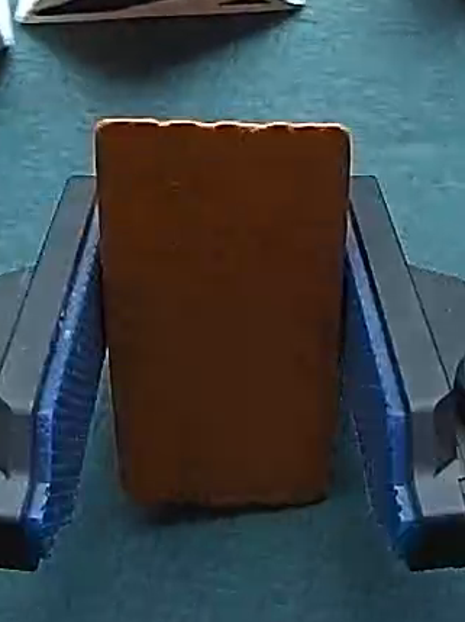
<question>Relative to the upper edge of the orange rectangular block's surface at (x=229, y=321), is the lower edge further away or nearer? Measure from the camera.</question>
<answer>Further away</answer>
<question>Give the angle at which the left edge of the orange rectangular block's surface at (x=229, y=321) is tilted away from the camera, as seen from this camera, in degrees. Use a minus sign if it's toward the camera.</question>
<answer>0</answer>
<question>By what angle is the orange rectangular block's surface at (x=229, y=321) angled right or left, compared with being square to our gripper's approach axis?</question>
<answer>0 deg</answer>
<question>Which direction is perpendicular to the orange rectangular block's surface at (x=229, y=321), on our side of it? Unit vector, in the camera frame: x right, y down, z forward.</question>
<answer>x=0.00, y=0.48, z=-0.88</answer>
